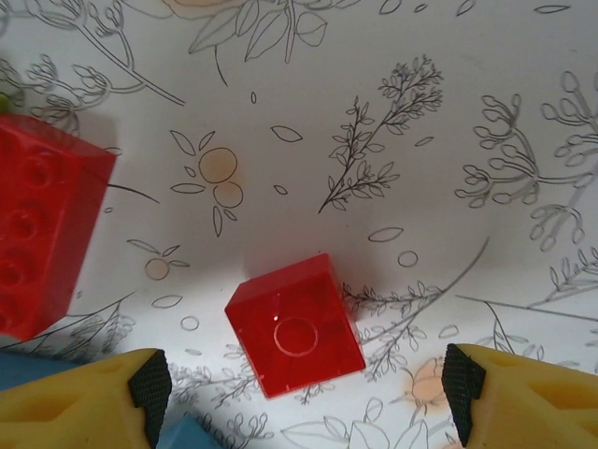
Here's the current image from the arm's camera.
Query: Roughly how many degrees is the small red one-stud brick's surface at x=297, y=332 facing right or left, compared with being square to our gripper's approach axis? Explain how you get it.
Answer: Normal (right, down, forward): x=-0.07, y=0.18, z=-0.98
Fingers: x=0.00, y=-0.42, z=0.91
Result: 4° left.
